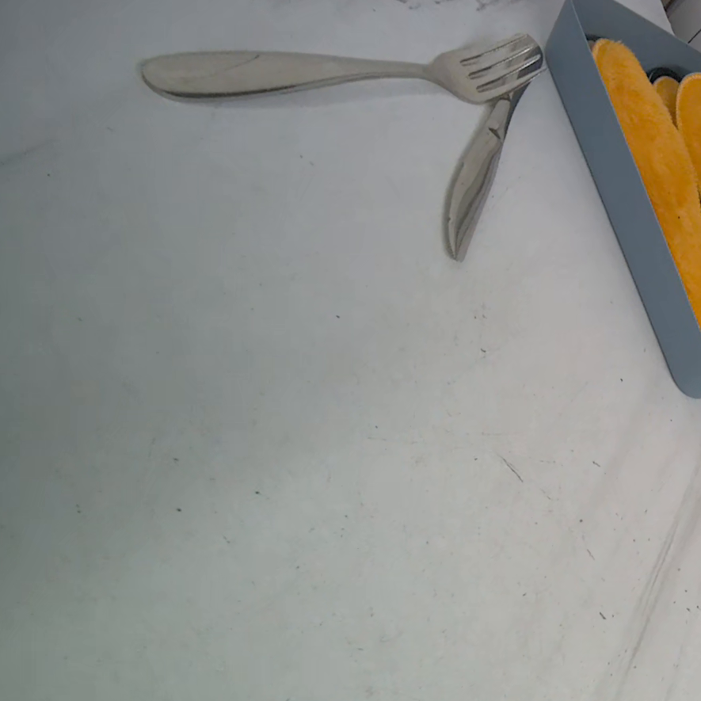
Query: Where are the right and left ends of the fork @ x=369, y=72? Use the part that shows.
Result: x=545, y=71 and x=140, y=73
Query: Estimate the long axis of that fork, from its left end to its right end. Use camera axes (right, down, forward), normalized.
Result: (0.78, -0.42, 0.47)
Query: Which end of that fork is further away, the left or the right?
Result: The right end.
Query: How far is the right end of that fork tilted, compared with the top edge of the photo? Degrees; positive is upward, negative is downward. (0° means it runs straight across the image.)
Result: 0
